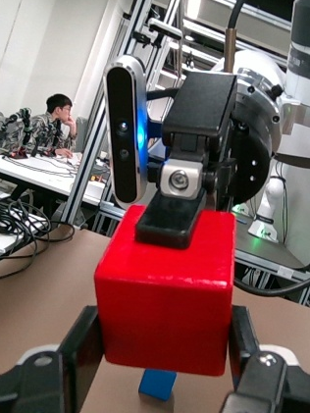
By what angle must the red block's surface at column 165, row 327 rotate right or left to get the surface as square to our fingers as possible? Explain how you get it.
Normal (right, down, forward): x=-0.17, y=0.50, z=-0.85
Fingers: x=0.09, y=-0.15, z=0.98
Result: turn it 6 degrees right
